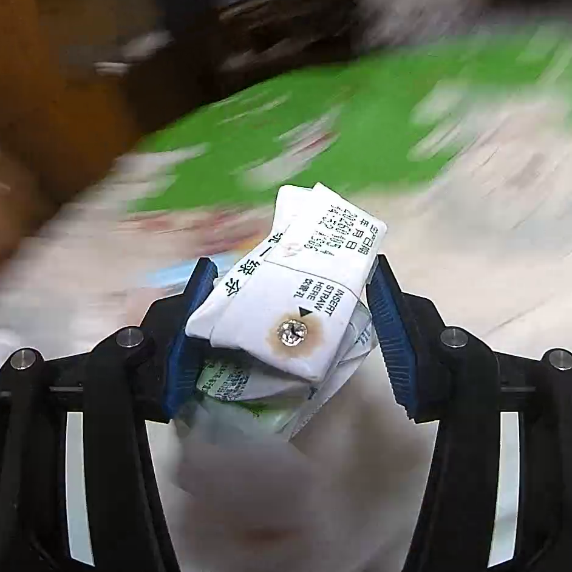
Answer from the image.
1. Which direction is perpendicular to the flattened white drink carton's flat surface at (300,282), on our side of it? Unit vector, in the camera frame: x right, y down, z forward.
x=0.23, y=-0.49, z=-0.84
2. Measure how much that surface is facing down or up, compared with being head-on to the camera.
31 degrees up
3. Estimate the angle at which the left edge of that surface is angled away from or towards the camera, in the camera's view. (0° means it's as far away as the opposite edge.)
17 degrees towards
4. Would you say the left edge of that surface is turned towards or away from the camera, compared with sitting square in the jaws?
Towards
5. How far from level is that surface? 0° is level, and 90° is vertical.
35 degrees
